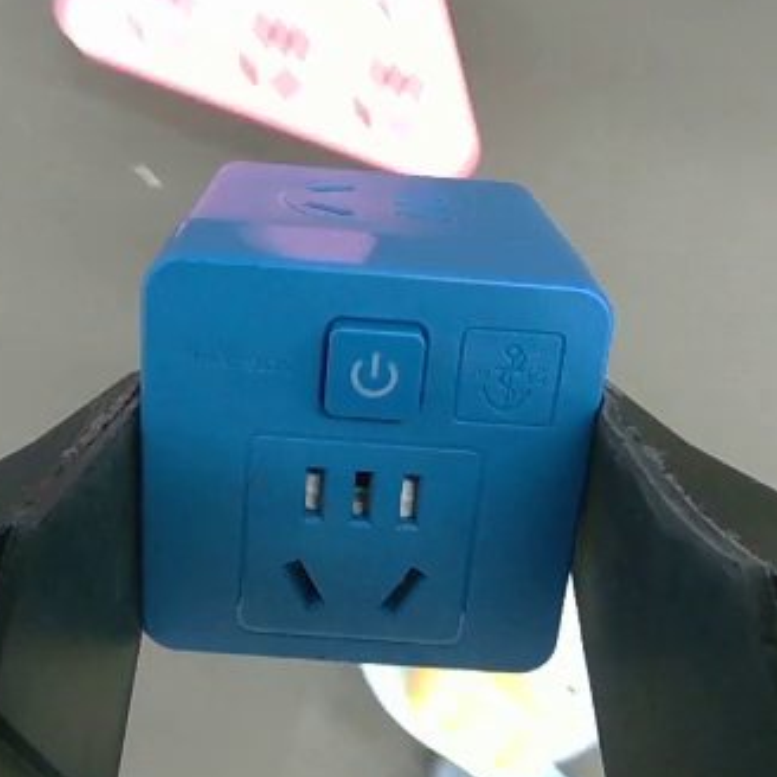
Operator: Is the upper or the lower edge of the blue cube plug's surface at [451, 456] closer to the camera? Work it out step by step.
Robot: Normal (right, down, forward): (0.02, 0.33, -0.94)
Result: upper
